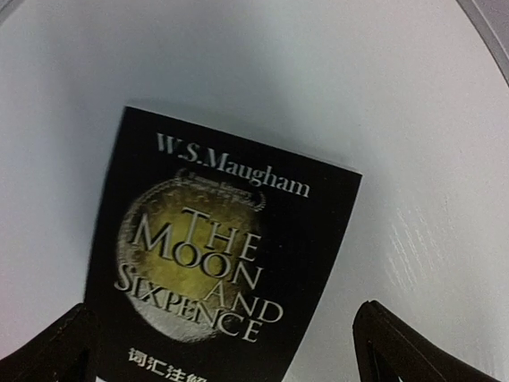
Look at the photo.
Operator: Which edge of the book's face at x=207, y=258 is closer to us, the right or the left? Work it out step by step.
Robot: Normal (right, down, forward): (-0.08, 0.08, -0.99)
Result: the right edge
